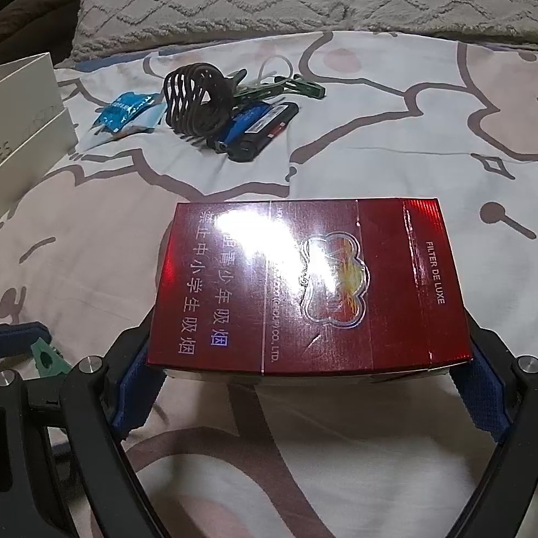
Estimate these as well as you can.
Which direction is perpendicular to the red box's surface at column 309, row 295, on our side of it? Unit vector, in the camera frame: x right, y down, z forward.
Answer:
[-0.11, -0.44, -0.89]
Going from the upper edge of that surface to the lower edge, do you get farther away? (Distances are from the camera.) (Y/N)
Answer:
N
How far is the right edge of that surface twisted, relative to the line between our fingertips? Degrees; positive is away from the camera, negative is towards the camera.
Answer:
-1
